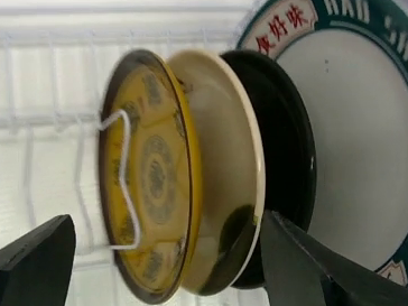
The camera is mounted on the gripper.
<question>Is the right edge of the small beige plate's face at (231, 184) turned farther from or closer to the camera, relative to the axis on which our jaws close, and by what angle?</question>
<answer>53 degrees closer to the camera</answer>
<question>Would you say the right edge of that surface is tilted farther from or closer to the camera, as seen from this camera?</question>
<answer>closer to the camera</answer>
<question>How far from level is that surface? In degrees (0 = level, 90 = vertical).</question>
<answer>67 degrees</answer>
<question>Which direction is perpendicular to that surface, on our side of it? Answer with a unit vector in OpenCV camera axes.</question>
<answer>(-0.78, -0.01, -0.63)</answer>
